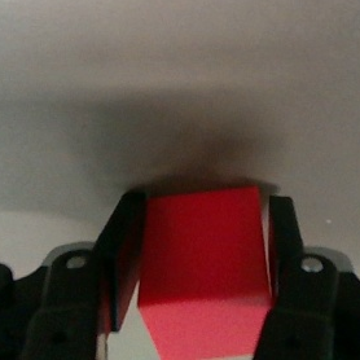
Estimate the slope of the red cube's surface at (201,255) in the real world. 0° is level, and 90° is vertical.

85 degrees.

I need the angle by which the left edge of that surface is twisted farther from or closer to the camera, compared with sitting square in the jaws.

4 degrees farther.

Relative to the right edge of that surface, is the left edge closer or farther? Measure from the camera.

Farther.

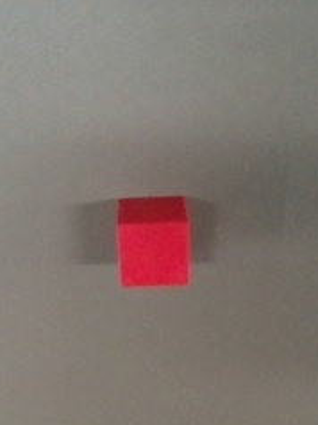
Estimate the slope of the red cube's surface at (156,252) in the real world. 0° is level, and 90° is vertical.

4 degrees.

